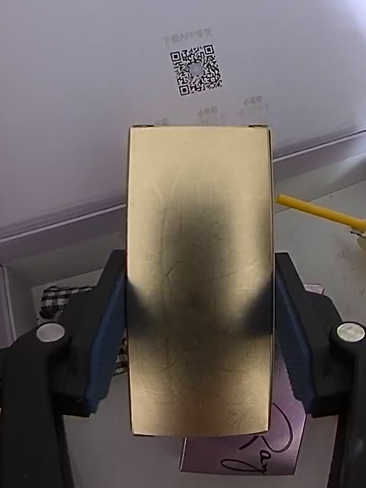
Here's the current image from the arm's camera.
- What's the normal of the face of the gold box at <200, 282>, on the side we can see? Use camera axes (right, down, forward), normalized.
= [0.00, -0.01, -1.00]
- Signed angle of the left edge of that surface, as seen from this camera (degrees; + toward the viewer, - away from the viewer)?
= 3
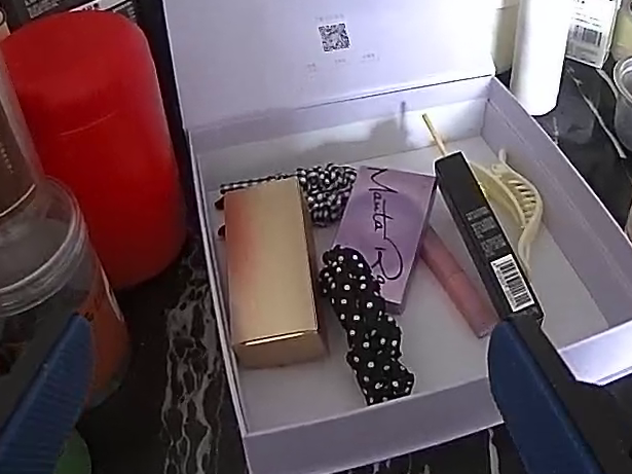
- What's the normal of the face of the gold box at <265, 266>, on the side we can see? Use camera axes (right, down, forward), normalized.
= [-0.20, -0.53, -0.82]
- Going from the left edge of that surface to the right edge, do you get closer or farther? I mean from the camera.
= Closer
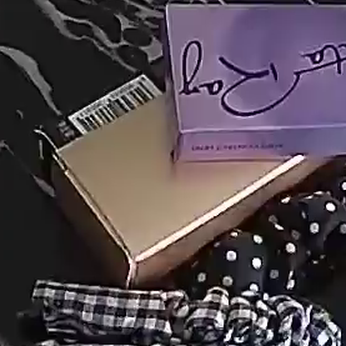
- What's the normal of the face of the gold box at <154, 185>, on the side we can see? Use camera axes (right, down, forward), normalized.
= [0.10, -0.49, -0.86]
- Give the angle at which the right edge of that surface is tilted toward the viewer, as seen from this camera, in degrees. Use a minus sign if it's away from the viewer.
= -5
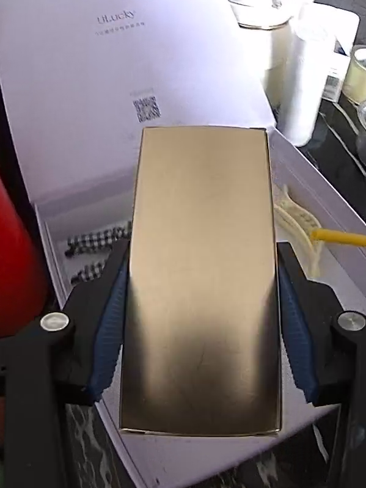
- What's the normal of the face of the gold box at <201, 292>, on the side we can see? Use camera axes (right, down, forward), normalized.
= [-0.02, -0.27, -0.96]
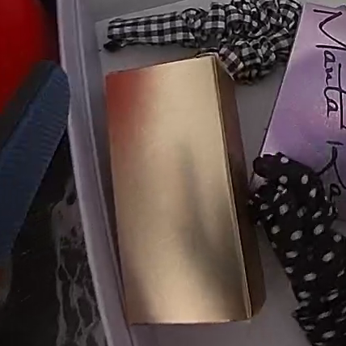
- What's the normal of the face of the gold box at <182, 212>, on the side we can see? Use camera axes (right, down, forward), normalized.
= [-0.29, -0.06, -0.95]
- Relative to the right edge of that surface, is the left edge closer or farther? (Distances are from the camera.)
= Farther
